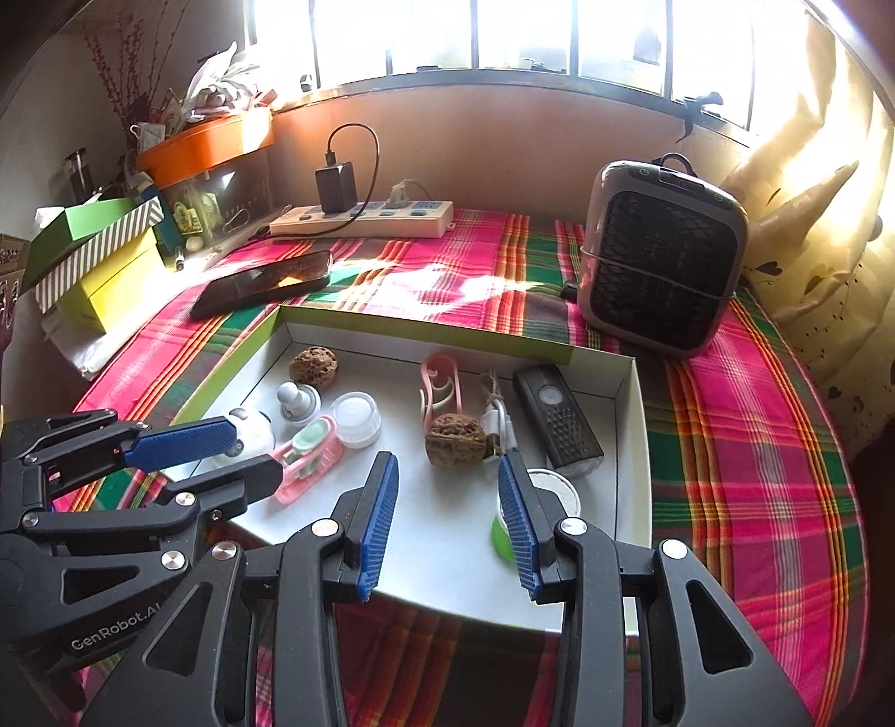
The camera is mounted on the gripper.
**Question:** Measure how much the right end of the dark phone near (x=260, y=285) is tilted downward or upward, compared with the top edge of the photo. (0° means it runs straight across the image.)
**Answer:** 15 degrees upward

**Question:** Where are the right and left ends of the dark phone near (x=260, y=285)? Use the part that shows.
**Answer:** (x=334, y=268) and (x=187, y=306)

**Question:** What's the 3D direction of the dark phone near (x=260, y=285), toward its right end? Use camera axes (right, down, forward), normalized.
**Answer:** [0.98, -0.17, 0.14]

